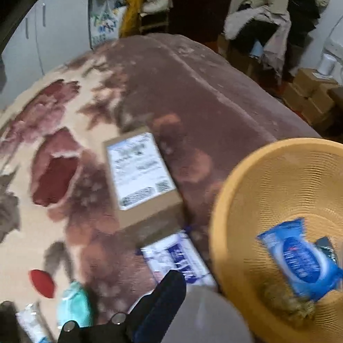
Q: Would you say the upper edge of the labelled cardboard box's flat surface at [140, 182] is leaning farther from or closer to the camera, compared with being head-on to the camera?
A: Farther from the camera.
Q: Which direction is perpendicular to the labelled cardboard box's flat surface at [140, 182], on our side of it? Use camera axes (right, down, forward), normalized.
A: x=-0.09, y=-0.65, z=-0.75
